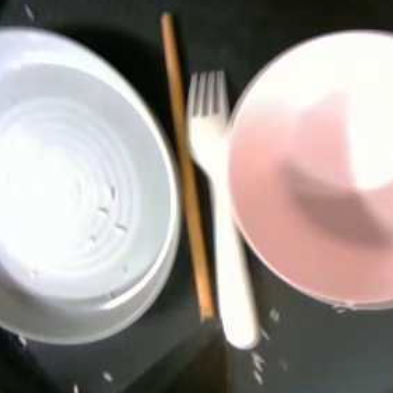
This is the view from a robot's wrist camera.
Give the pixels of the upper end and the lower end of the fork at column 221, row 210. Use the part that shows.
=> column 199, row 72 and column 244, row 349
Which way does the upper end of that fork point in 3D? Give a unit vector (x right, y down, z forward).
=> (-0.16, -0.97, -0.15)
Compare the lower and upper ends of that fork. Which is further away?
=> Lower
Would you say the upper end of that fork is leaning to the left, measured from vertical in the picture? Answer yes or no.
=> Yes
